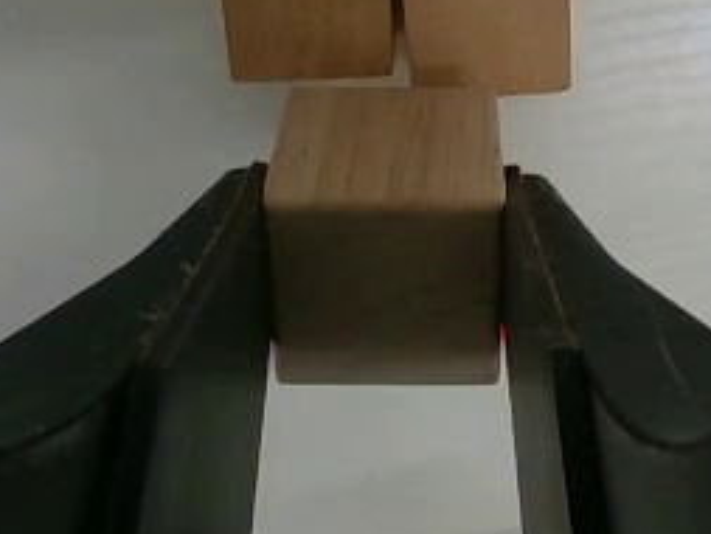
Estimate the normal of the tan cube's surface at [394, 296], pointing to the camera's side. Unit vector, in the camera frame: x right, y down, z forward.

[-0.04, 0.60, -0.80]

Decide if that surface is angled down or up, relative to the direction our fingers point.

up

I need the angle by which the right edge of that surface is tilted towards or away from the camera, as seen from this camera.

1° towards the camera

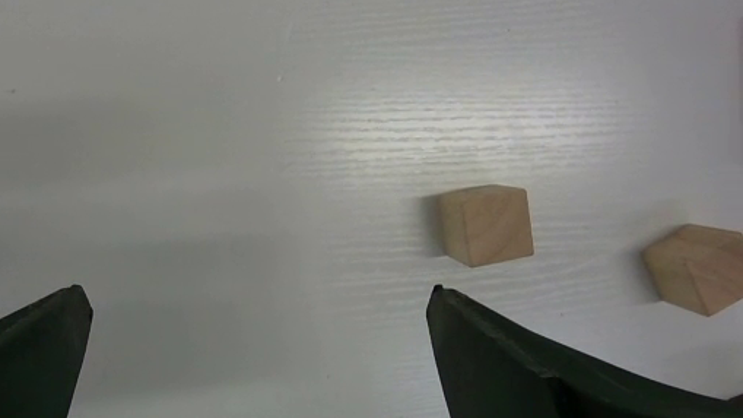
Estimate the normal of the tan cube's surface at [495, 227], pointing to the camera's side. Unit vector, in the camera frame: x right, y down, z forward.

[0.23, 0.07, -0.97]

